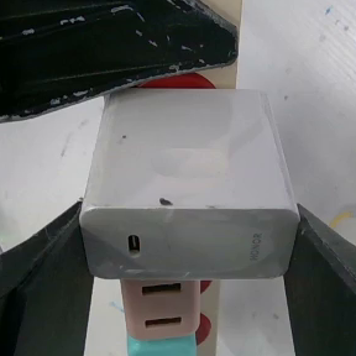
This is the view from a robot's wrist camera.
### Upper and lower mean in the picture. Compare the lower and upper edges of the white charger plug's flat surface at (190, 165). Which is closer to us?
the lower edge

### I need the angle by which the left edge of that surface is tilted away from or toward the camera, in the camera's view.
2° toward the camera

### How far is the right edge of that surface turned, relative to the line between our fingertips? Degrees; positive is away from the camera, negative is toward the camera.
2

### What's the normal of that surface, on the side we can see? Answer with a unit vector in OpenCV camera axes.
x=0.00, y=-0.70, z=-0.71

